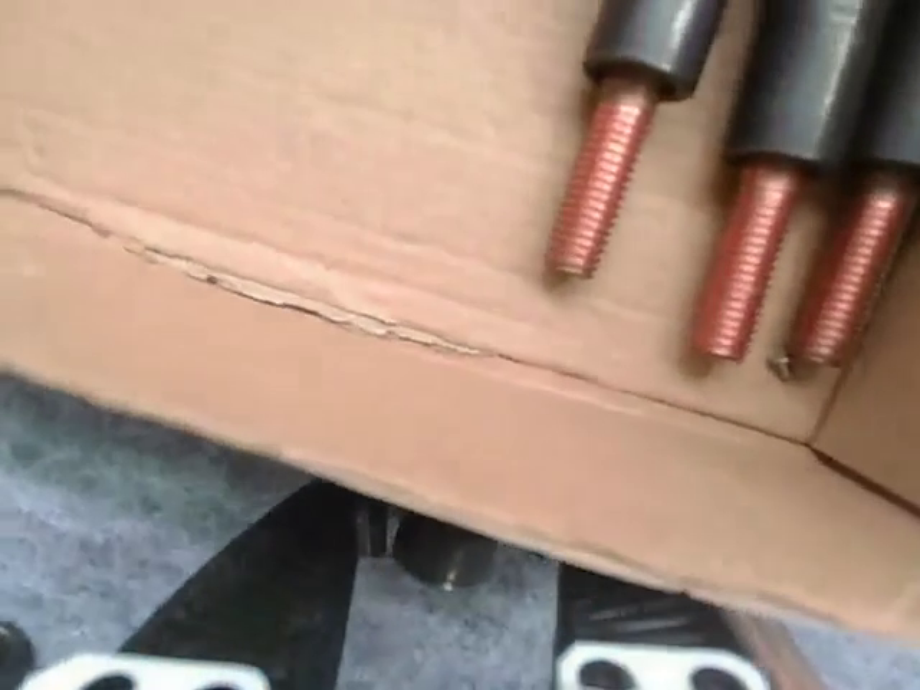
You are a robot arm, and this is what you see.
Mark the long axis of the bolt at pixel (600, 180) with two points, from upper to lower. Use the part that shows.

(637, 76) and (566, 275)

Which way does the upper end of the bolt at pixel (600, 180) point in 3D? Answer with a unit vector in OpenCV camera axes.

x=0.30, y=-0.93, z=-0.20

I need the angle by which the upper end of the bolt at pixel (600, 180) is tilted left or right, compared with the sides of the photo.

right by 20 degrees

